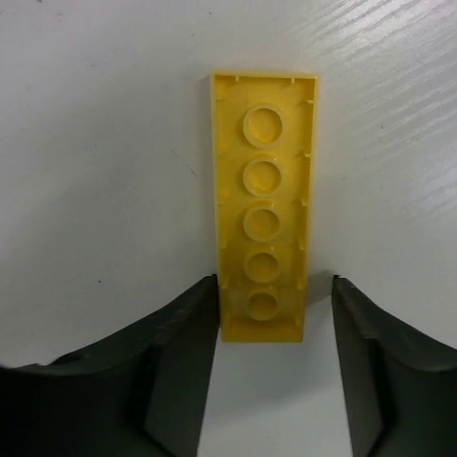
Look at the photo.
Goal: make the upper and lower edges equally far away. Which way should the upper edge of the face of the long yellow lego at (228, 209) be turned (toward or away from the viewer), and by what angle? Turn it 15° away from the viewer
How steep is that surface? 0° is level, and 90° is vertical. 4°
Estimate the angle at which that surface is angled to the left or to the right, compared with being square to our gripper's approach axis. 5° right
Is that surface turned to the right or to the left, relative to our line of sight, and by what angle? 4° left
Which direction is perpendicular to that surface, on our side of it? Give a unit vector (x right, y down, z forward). [-0.07, 0.31, -0.95]
